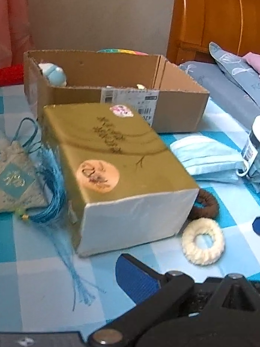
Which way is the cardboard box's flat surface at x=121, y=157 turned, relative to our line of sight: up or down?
Up.
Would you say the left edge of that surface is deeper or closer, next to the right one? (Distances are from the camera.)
Closer.
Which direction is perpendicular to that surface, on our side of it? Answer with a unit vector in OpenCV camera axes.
[0.23, -0.74, -0.63]
